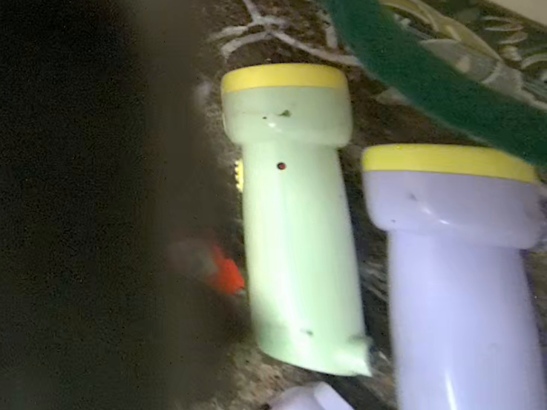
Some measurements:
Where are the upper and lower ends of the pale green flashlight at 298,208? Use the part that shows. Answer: 291,63 and 306,368
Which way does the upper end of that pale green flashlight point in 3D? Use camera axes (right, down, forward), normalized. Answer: [0.05, -1.00, 0.01]
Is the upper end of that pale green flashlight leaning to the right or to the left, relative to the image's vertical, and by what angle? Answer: 3 degrees left.
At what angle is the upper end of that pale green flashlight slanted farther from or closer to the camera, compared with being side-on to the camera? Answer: 0 degrees.
